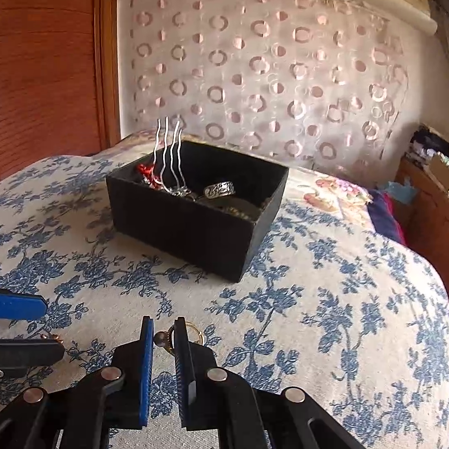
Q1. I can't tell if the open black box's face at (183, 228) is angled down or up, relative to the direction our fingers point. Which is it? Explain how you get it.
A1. Normal (right, down, forward): x=-0.40, y=0.47, z=-0.78
Fingers: x=-0.24, y=-0.11, z=0.97
Result: down

